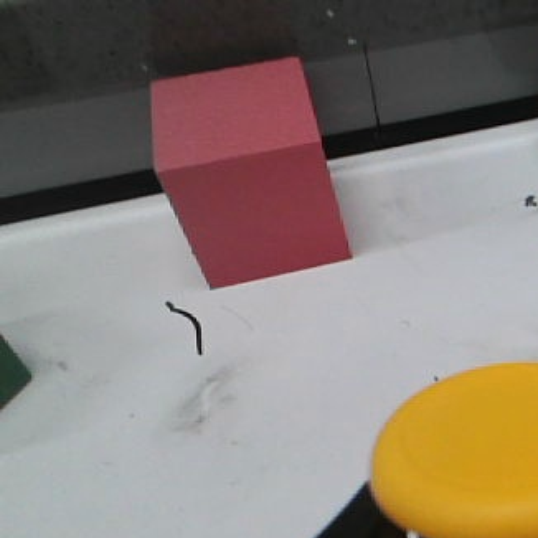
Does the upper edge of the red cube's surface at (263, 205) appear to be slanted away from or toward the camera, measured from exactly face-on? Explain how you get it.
Normal (right, down, forward): [0.10, 0.68, -0.73]
Result: toward
